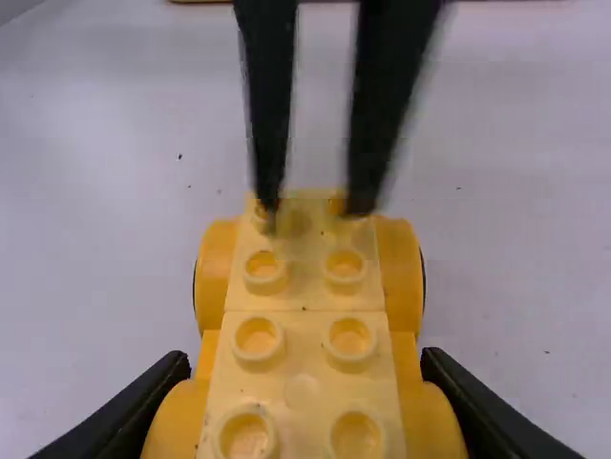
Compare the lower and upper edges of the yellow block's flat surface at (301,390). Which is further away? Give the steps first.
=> Normal (right, down, forward): x=-0.03, y=-0.68, z=-0.73
Result: upper
